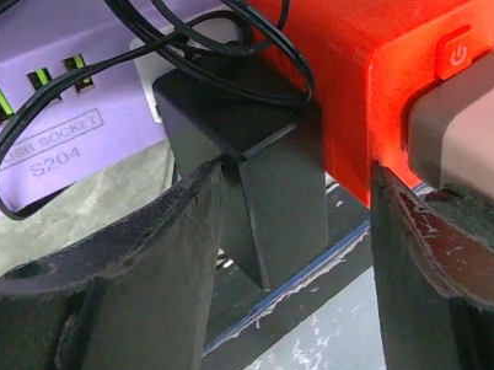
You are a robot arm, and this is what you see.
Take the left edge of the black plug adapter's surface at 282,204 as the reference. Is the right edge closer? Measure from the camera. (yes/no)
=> No.
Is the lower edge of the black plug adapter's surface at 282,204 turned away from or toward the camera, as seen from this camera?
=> Away.
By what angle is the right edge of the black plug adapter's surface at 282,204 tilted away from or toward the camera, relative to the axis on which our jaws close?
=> Away by 42 degrees.
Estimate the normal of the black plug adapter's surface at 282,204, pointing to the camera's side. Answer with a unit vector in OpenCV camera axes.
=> (0.58, 0.52, -0.63)
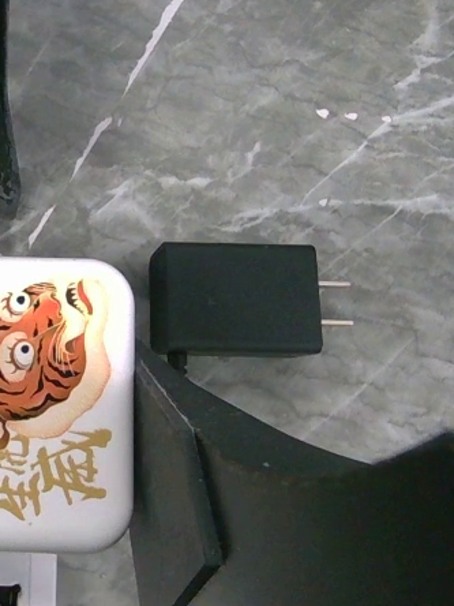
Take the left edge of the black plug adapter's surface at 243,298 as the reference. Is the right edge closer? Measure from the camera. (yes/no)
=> No.
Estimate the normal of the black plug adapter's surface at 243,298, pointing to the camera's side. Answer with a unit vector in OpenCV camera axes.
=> (0.31, -0.14, -0.94)
